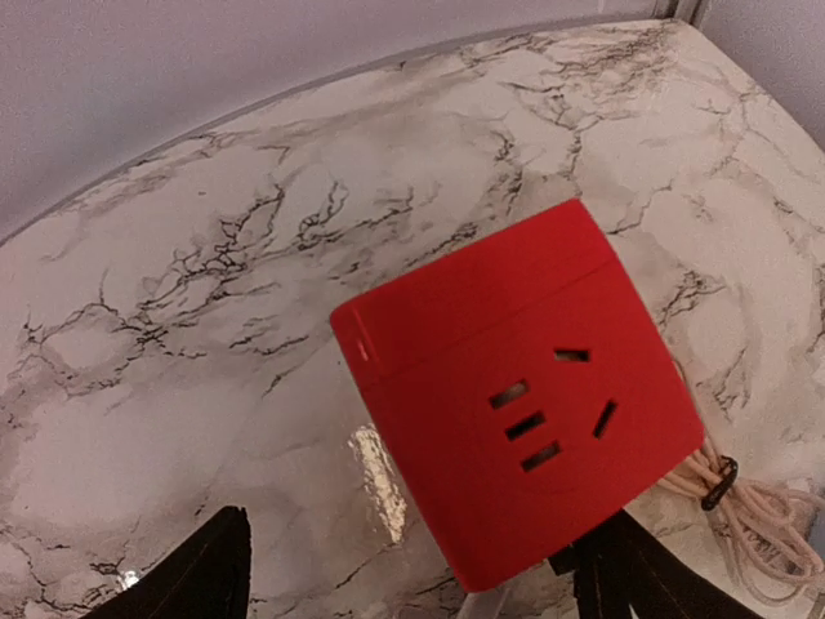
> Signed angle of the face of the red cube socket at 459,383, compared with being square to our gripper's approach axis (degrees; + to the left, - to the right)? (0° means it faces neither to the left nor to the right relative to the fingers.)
4
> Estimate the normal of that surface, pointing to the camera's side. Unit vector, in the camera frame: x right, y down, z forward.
x=-0.03, y=-0.30, z=-0.95
